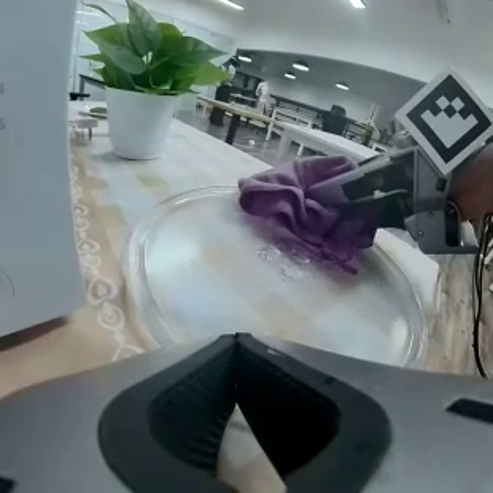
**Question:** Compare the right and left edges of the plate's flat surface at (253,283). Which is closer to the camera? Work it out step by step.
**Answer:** Normal (right, down, forward): (0.28, -0.78, -0.56)
Result: Left

